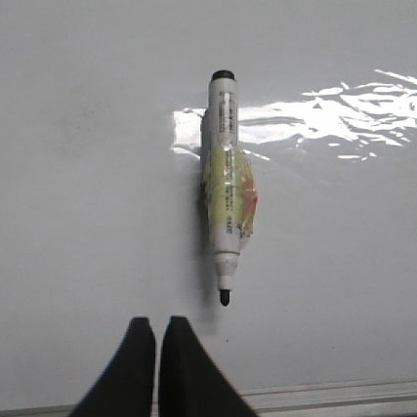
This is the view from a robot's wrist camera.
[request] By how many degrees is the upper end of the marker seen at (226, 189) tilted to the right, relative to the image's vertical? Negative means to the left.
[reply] -3
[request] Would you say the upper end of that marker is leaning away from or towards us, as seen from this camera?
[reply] away from us
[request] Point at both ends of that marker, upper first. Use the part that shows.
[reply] (220, 70) and (232, 305)
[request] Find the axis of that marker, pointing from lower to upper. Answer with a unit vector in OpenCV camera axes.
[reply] (-0.04, -0.94, 0.33)
